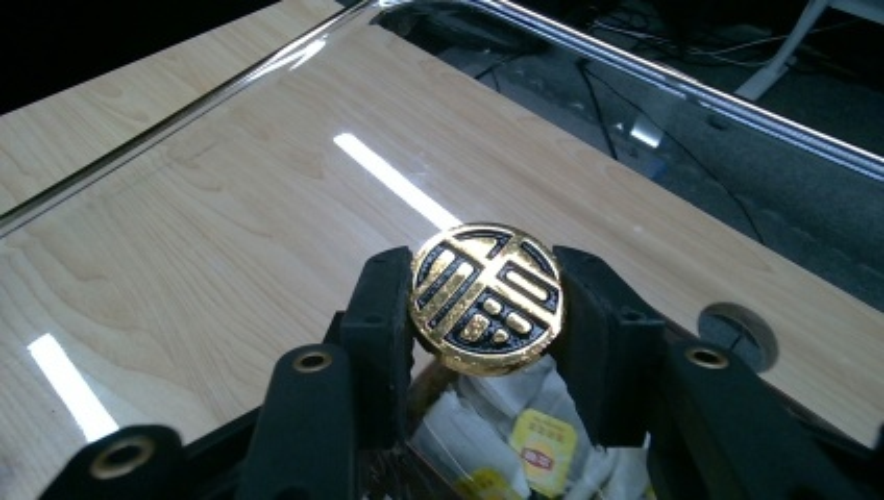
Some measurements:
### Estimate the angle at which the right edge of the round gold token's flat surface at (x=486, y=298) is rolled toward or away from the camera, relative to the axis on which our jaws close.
Toward by 5°

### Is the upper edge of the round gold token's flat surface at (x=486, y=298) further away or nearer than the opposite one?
Further away

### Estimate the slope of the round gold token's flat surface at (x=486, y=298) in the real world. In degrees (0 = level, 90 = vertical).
6°

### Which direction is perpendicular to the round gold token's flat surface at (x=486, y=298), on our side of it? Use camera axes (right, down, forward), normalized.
x=-0.07, y=-0.54, z=-0.84

